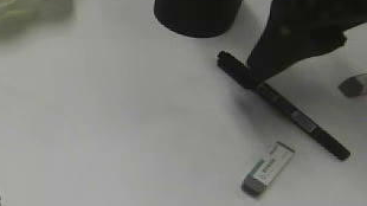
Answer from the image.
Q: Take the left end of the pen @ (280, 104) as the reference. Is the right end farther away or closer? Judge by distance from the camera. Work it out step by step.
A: Ends: right (348, 156); left (217, 55)
Axis, left to right (right, down, forward): [0.67, 0.61, -0.41]
Result: Closer
